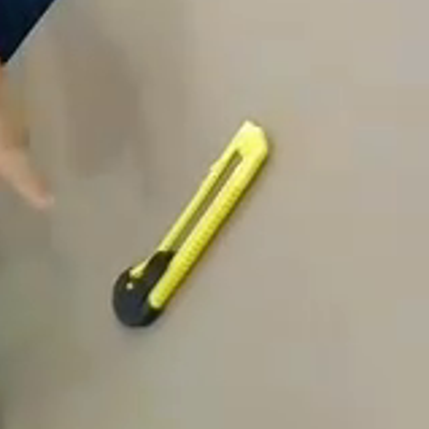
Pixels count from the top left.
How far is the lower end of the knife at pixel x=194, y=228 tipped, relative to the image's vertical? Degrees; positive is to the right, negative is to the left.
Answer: -36
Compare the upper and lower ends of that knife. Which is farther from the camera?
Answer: lower
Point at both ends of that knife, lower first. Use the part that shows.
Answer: x=122, y=325 and x=265, y=131
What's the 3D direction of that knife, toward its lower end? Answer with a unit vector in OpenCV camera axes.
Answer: (-0.57, 0.75, 0.33)
